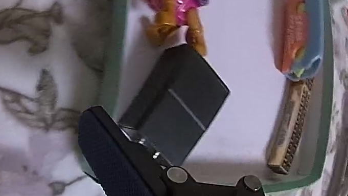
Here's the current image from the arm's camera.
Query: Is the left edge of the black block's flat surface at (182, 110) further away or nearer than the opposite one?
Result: nearer
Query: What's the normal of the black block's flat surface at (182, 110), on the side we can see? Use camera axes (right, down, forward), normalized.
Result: [0.50, 0.02, -0.87]
